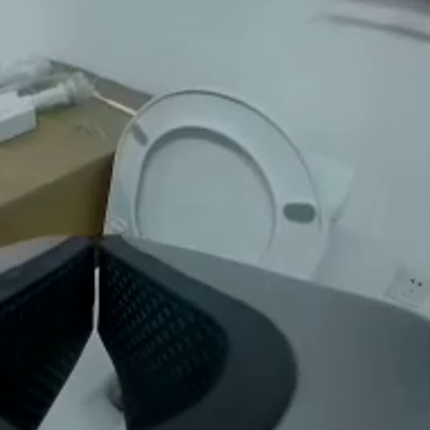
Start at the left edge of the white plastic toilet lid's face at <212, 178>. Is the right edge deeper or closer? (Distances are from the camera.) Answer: Closer
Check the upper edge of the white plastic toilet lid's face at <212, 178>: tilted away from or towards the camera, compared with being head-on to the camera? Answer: Towards
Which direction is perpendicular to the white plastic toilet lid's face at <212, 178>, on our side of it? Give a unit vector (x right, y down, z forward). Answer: (-0.50, 0.49, -0.71)
